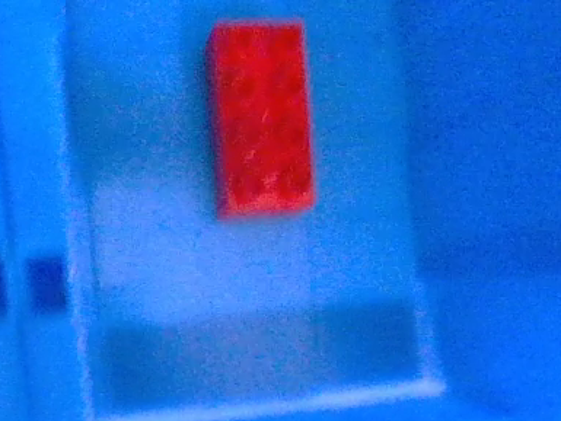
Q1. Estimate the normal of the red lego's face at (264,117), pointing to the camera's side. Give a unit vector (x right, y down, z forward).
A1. [0.24, -0.14, -0.96]

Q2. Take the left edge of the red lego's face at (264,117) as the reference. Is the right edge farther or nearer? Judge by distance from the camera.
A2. Farther

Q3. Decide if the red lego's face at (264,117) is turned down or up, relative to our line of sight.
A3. Up

